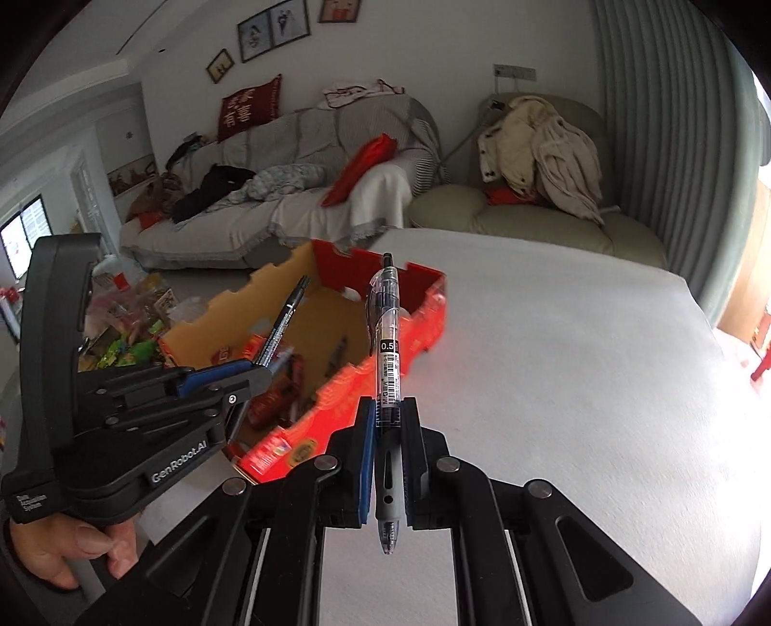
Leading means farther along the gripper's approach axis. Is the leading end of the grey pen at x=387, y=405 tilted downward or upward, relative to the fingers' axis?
Upward.
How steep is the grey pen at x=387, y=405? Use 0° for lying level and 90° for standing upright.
19°.
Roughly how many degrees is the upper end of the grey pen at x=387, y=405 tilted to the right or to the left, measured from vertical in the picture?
To the left by 1°.
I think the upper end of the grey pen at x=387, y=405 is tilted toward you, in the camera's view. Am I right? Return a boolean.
False
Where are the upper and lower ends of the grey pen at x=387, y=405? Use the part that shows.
x=383, y=254 and x=391, y=553
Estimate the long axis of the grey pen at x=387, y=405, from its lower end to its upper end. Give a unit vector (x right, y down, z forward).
[-0.02, -0.84, 0.55]
